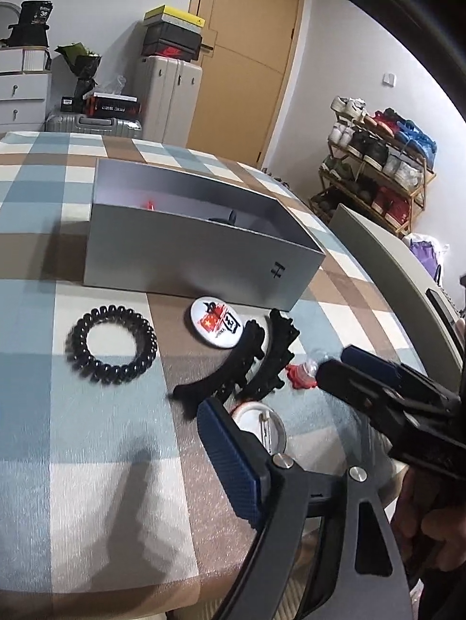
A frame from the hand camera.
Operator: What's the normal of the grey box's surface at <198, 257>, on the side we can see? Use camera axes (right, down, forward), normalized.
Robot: [0.29, 0.72, -0.64]
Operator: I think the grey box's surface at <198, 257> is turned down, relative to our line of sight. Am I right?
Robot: yep
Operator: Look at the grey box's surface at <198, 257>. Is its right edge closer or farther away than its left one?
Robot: farther away
